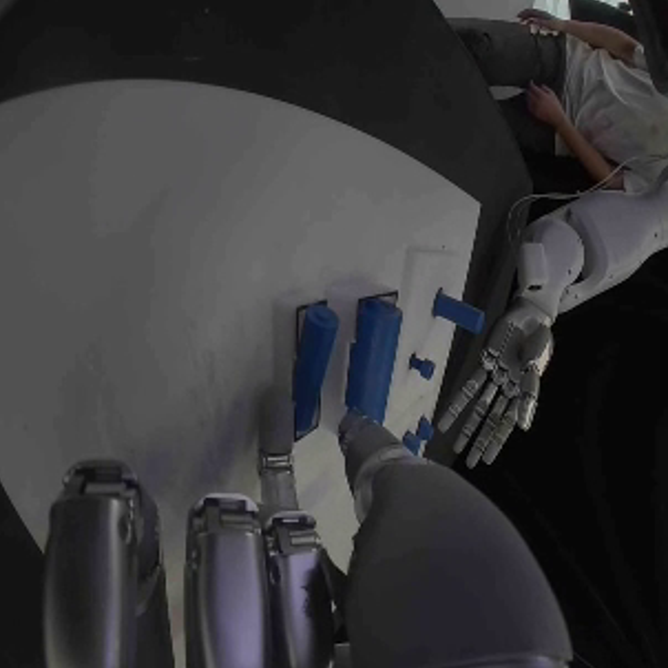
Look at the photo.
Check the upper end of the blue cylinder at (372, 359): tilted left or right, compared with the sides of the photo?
right

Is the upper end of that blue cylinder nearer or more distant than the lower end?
nearer

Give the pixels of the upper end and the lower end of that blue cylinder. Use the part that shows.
(383, 300) and (362, 417)

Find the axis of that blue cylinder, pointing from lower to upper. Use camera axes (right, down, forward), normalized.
(0.14, -0.95, -0.29)

